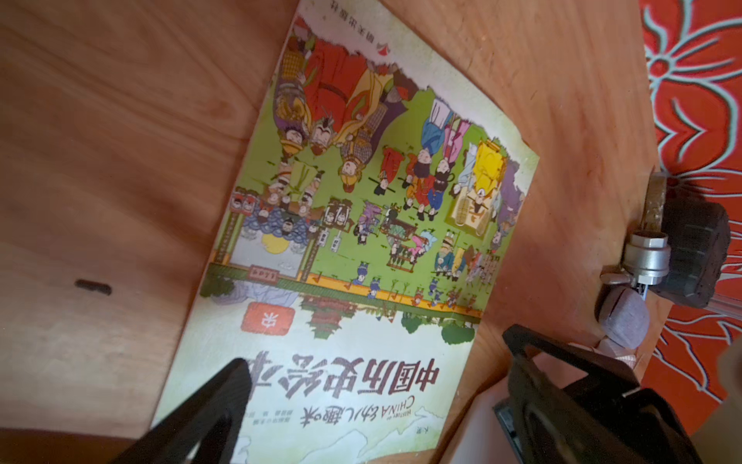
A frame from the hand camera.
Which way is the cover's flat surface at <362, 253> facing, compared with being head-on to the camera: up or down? Down
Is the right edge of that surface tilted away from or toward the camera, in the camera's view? Away
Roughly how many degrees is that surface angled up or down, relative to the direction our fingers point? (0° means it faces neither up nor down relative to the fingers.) Up by 13°
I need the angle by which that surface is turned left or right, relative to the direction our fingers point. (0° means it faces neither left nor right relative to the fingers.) Right by 29°
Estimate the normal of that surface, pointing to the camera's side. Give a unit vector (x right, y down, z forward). [0.47, 0.23, -0.85]
